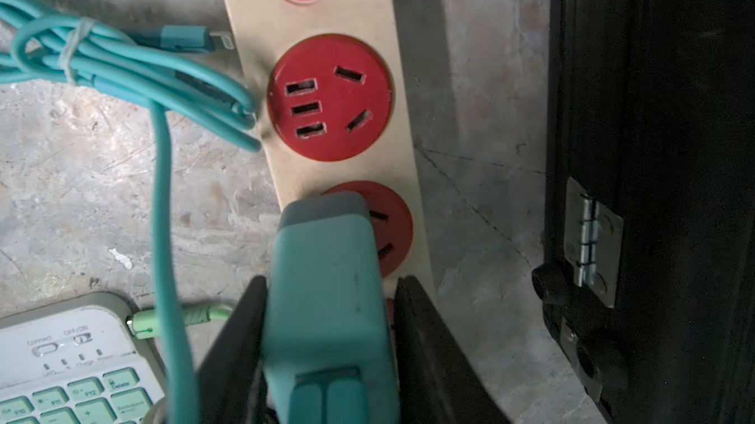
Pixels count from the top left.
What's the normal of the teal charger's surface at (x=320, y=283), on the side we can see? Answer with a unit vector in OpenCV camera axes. [-0.04, -0.74, -0.68]
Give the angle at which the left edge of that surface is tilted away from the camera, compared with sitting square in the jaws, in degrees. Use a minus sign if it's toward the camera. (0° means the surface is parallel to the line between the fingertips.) 7
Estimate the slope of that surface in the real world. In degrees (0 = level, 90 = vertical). 83 degrees
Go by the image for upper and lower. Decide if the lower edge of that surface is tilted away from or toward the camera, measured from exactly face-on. toward the camera
